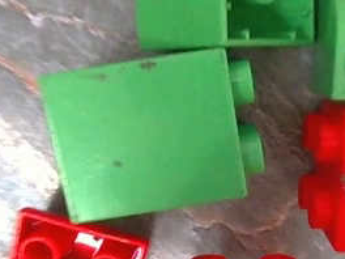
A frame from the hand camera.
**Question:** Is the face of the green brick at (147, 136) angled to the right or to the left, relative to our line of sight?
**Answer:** left

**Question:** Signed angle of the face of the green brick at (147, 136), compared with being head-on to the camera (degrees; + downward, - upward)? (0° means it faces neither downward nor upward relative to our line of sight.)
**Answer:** 8

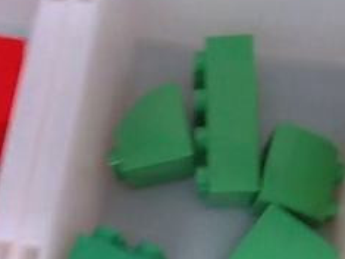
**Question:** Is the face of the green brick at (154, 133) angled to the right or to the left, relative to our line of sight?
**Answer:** left

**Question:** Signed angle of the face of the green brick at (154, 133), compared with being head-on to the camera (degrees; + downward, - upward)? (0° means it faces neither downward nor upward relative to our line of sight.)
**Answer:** -19

